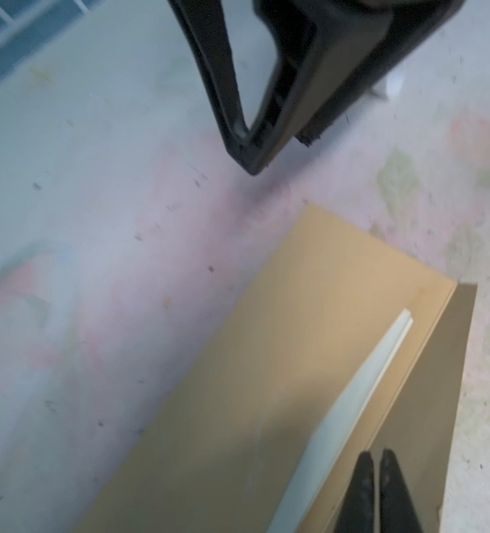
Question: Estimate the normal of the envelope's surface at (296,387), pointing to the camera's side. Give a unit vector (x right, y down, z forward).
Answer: (-0.46, -0.39, -0.80)

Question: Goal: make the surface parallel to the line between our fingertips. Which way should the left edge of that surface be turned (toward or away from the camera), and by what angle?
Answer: Turn it 6° toward the camera

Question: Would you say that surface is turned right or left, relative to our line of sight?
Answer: Left

